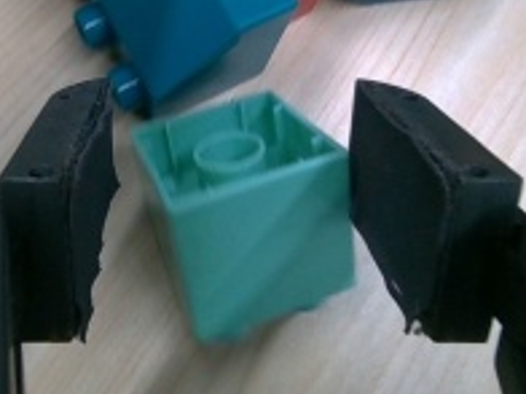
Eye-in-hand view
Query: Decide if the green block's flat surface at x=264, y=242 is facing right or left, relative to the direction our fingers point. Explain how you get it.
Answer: Normal (right, down, forward): x=0.35, y=0.52, z=-0.78
Fingers: x=-0.12, y=-0.45, z=0.88
Result: right
